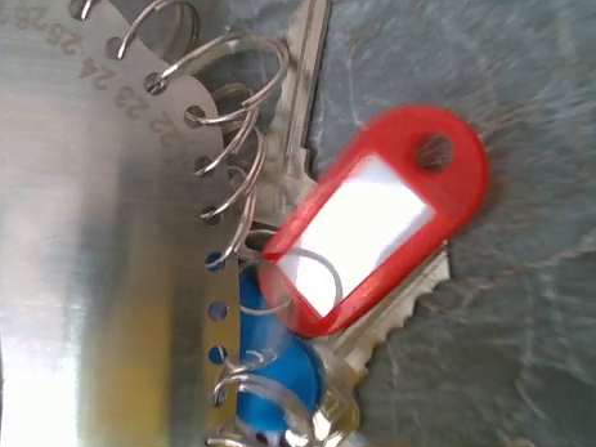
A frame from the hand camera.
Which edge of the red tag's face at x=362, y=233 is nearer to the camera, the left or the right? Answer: right
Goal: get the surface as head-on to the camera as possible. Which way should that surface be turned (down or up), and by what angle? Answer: turn it 5 deg up
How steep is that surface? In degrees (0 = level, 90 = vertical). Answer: 1 deg
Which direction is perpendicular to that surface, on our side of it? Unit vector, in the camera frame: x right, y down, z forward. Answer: (-0.50, 0.06, -0.87)
